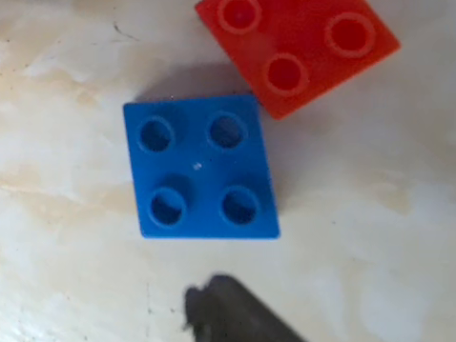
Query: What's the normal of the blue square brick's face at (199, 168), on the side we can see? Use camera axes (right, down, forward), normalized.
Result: (0.00, 0.07, -1.00)
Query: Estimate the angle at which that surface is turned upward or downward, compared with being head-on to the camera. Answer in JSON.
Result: {"direction": "down", "degrees": 4}
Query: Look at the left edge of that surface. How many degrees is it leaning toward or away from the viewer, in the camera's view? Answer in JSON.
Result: {"direction": "away", "degrees": 2}
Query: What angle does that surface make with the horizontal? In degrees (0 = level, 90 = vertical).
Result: 2 deg
